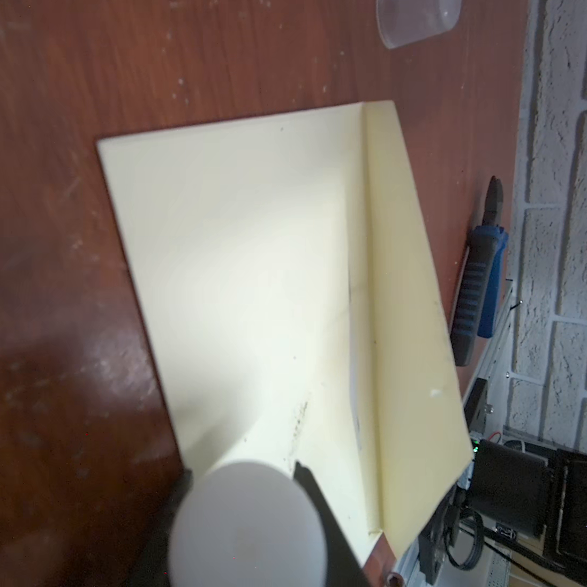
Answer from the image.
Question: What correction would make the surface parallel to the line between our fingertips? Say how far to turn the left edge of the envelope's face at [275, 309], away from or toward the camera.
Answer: Turn it 45 degrees away from the camera

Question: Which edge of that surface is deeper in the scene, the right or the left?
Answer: Right

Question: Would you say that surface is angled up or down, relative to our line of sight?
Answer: Down

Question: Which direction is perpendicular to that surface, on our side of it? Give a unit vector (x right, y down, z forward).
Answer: [0.80, 0.14, -0.58]

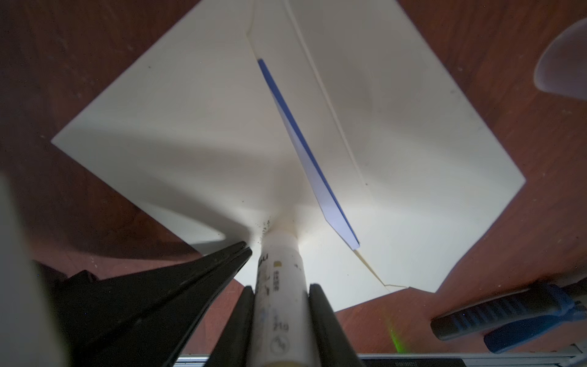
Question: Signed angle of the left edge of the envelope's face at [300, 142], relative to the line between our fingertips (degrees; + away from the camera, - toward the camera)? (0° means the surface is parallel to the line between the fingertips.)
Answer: -3

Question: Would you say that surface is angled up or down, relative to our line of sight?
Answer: Down

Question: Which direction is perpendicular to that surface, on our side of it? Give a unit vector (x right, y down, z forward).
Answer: [0.10, 0.58, -0.81]

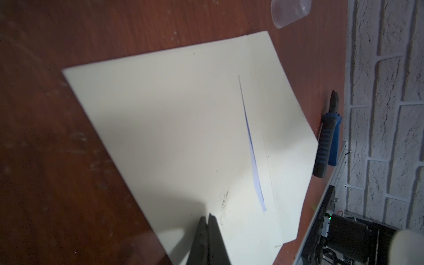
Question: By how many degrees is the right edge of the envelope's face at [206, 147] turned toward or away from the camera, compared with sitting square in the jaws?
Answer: 39 degrees away

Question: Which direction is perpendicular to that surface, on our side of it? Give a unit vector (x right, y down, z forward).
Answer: [0.66, 0.05, -0.75]

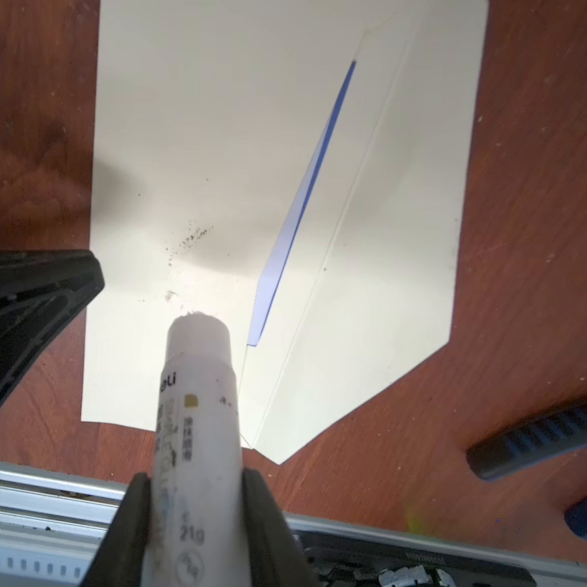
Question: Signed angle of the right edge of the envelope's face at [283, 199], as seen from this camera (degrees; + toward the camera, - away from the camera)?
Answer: -12

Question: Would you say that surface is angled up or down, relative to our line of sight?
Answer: Down

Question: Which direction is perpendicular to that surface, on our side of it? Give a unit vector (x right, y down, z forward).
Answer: [0.21, 0.47, -0.85]

